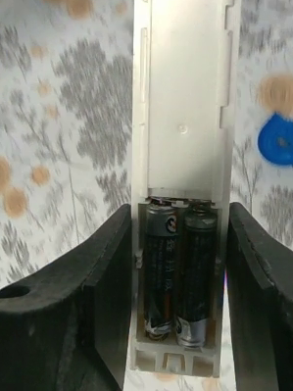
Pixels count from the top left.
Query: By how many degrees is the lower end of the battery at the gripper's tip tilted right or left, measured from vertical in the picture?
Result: Left by 2 deg
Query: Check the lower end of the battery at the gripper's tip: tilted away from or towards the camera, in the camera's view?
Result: Away from the camera
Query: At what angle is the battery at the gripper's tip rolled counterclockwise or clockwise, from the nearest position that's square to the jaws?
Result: Clockwise by 3 deg
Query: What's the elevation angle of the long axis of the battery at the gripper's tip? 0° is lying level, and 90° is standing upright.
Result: 20 deg
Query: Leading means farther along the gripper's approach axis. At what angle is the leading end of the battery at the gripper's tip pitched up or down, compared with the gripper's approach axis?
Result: Up by 50 deg
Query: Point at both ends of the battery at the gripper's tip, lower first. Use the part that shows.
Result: column 158, row 339 and column 162, row 200
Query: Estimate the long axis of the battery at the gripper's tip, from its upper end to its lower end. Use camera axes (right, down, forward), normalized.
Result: [-0.02, 0.97, 0.26]
